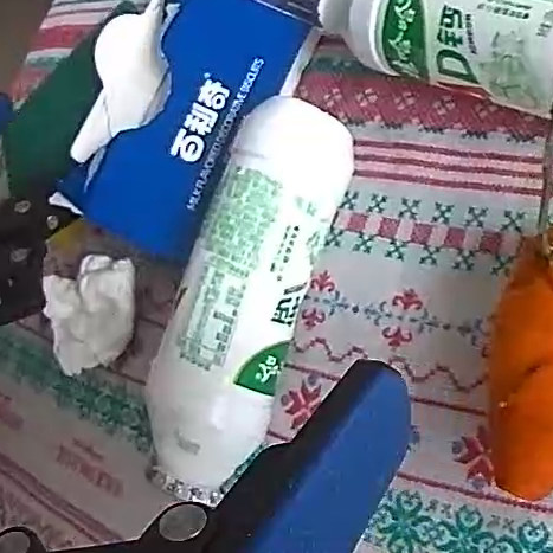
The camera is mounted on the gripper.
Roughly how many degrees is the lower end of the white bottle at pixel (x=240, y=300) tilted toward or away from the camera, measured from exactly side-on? 0 degrees.
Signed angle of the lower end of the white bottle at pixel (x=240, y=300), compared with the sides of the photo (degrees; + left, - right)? 19
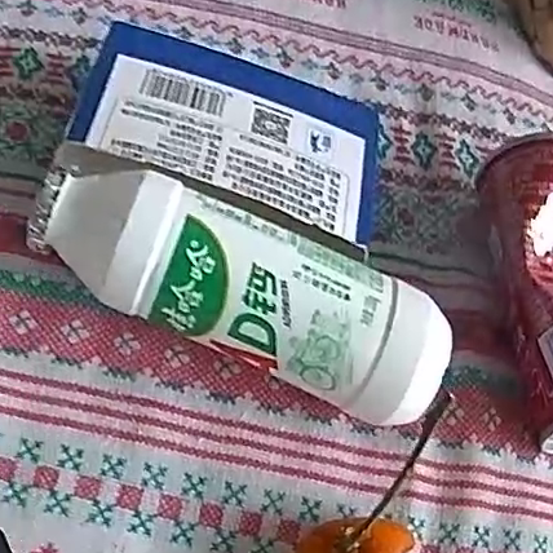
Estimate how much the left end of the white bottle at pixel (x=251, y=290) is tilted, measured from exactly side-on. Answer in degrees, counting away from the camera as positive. -6
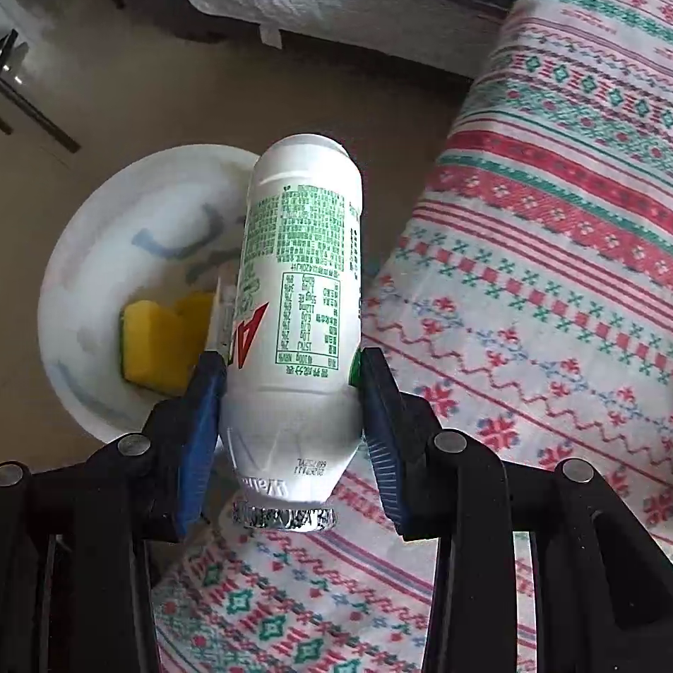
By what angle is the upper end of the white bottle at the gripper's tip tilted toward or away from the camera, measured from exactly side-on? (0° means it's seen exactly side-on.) Away from the camera by 13 degrees.
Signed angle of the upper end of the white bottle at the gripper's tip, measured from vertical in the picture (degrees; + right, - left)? 2
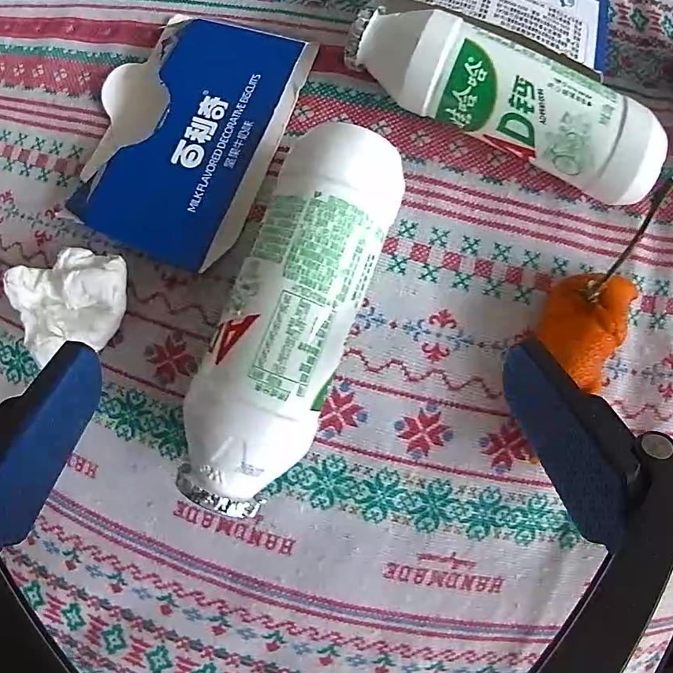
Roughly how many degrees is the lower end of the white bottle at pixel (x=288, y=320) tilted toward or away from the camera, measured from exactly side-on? Toward the camera by 3 degrees.
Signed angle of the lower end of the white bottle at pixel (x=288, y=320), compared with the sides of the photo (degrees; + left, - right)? 22
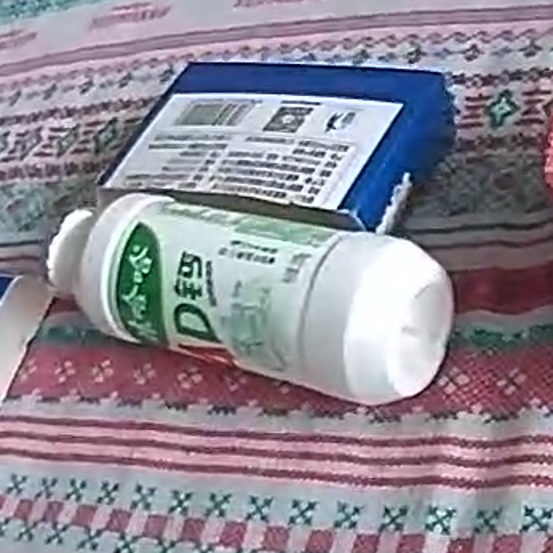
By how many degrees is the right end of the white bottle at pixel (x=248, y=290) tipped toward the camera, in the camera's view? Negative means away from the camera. 37
